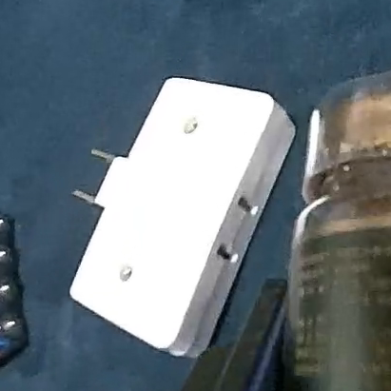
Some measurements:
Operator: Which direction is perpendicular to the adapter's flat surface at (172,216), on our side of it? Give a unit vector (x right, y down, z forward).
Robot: x=-0.55, y=-0.35, z=-0.76
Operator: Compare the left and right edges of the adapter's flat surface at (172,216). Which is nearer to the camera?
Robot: Right
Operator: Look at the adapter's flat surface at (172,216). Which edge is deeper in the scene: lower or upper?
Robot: Upper
